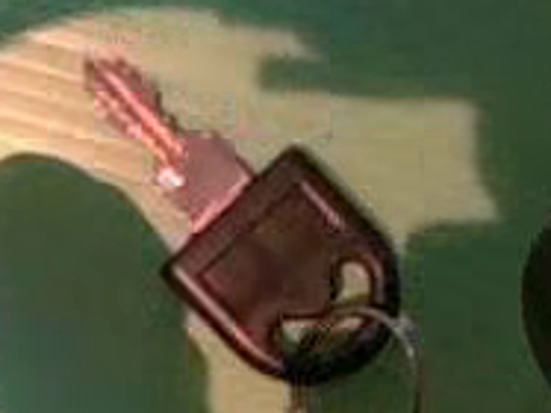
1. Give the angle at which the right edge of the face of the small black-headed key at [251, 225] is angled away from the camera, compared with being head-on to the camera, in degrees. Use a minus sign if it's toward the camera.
-3
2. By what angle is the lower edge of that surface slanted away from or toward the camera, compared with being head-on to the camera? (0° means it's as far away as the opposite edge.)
1 degree away
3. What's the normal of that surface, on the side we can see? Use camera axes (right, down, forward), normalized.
[-0.04, 0.01, -1.00]
